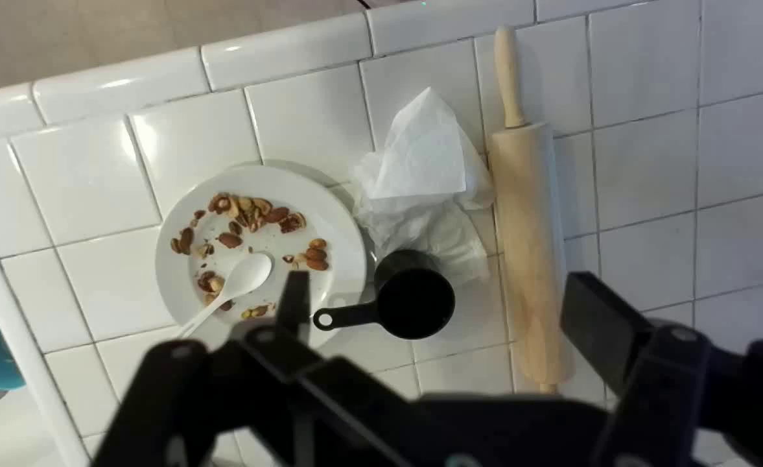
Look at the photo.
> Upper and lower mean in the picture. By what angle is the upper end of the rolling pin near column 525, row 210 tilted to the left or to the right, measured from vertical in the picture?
6 degrees left.
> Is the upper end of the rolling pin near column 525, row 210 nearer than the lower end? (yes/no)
Yes.
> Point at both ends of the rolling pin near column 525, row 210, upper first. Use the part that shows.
column 505, row 26 and column 546, row 392
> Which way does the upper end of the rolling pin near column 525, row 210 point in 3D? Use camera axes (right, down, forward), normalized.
x=-0.19, y=-0.94, z=-0.27
